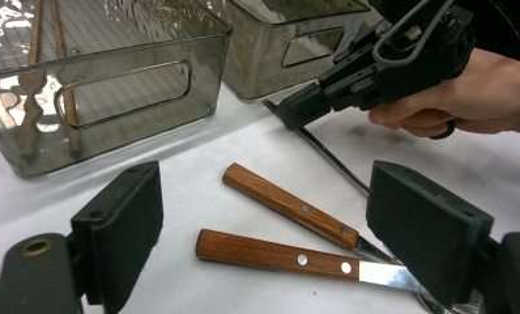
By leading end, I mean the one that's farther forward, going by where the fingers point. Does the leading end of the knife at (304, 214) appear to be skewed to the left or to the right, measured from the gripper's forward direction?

Left

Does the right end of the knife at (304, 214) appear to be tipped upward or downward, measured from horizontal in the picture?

Down

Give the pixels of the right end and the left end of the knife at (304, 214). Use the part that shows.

(397, 267) and (226, 169)

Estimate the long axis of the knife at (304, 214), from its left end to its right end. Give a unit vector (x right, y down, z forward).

x=0.87, y=0.48, z=-0.15

